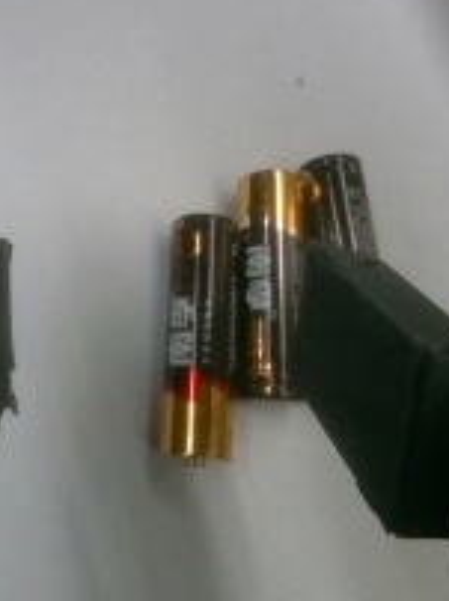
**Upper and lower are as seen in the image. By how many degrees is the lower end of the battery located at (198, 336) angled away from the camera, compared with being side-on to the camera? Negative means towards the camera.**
-8

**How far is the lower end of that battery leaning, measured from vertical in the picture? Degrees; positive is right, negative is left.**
-2

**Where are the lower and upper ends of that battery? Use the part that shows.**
(194, 463) and (201, 215)

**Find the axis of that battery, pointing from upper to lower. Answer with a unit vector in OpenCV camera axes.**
(-0.03, 0.98, -0.19)

